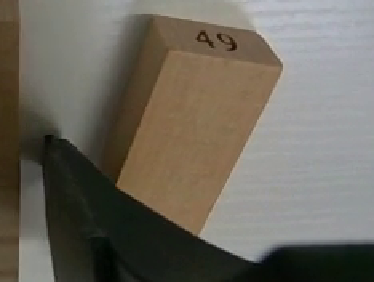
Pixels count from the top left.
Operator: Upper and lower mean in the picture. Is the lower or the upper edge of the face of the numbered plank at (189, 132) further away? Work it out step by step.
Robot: Normal (right, down, forward): (0.21, 0.63, -0.75)
Result: Lower
